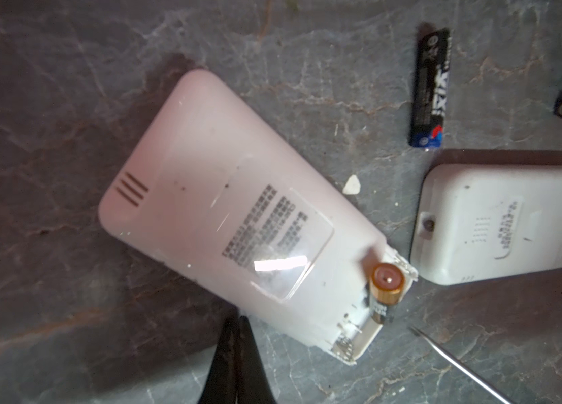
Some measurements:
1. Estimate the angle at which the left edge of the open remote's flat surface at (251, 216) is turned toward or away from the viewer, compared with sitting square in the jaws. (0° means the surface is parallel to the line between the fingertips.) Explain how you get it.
Normal (right, down, forward): x=0.42, y=0.18, z=-0.89
Line between the fingertips: x=0.98, y=0.00, z=0.21
Result: Toward by 13 deg
